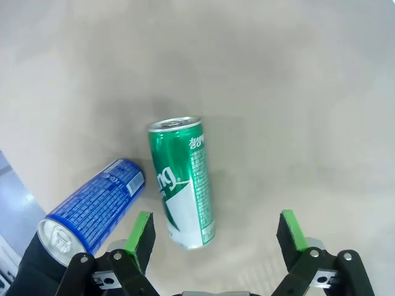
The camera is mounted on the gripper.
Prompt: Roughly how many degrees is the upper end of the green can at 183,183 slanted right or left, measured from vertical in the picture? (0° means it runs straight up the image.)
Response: 11 deg left

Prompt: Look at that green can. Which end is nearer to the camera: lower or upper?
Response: Upper

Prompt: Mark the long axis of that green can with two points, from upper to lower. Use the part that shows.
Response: 170,118 and 196,247

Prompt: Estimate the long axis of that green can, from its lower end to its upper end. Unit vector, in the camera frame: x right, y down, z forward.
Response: (-0.15, -0.95, -0.27)

